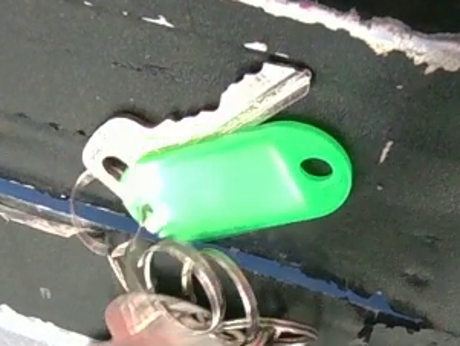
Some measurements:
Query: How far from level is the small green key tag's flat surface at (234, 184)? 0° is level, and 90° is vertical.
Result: 4 degrees.
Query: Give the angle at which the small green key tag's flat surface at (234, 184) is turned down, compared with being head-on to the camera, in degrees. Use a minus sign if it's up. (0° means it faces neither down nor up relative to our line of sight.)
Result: 39
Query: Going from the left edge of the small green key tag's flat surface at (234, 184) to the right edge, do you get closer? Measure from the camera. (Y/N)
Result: Y
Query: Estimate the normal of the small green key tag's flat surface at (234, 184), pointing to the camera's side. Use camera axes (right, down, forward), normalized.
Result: [-0.29, 0.59, -0.75]
